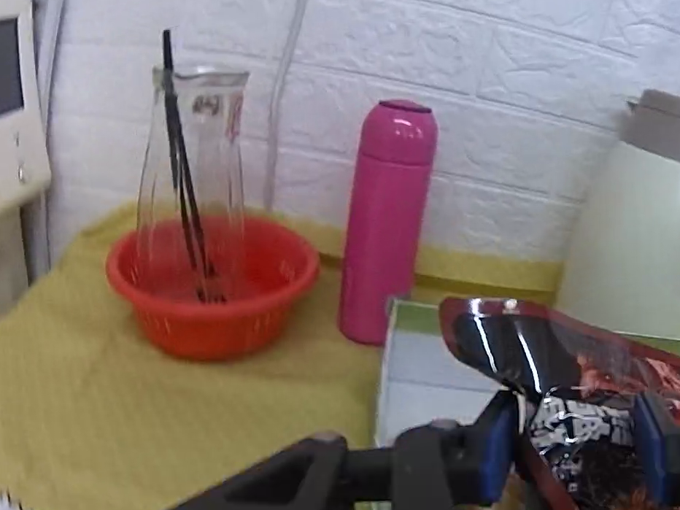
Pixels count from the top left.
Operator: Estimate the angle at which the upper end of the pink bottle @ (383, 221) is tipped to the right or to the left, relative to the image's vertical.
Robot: 12° right
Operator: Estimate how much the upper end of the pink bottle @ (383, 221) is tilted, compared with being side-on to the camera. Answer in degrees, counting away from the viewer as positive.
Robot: -18
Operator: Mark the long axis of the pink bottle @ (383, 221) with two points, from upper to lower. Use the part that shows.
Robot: (412, 102) and (361, 342)
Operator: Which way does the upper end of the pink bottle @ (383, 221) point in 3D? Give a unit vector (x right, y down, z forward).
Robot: [0.16, -0.92, -0.36]
